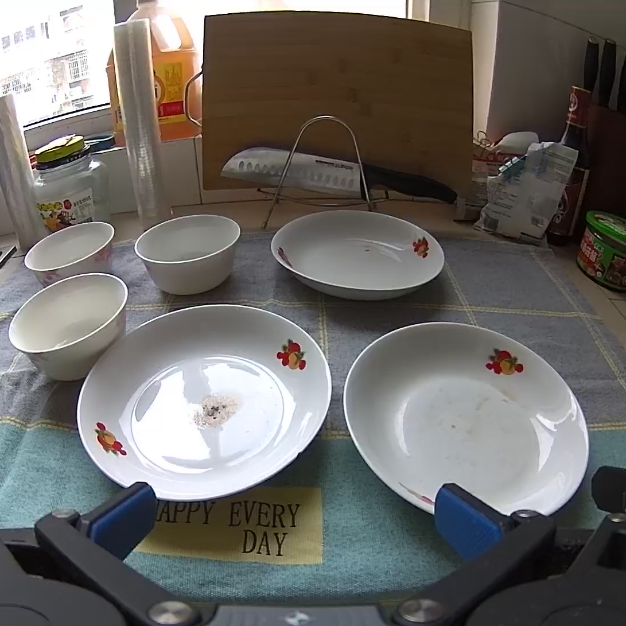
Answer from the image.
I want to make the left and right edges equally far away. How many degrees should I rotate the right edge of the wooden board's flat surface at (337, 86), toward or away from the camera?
turn it toward the camera by 6 degrees
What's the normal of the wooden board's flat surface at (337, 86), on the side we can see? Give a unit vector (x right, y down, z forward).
(0.05, 0.29, -0.95)
